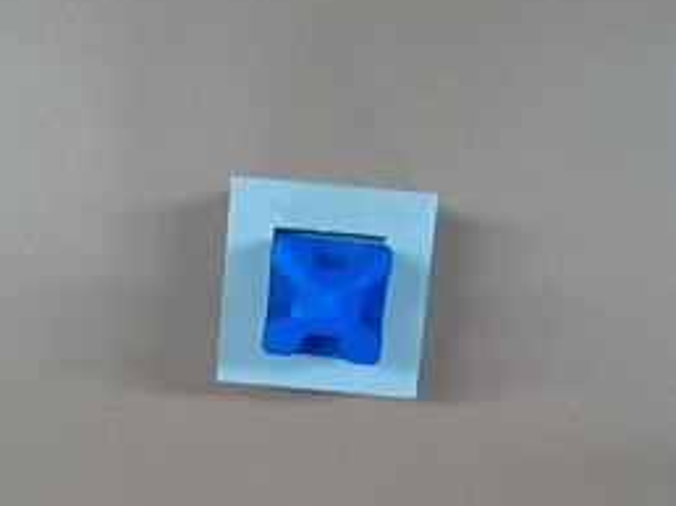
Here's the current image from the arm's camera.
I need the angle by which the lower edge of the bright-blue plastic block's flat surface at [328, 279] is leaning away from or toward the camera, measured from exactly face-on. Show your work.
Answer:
Normal (right, down, forward): x=0.02, y=-0.05, z=-1.00
Result: 1 degree toward the camera
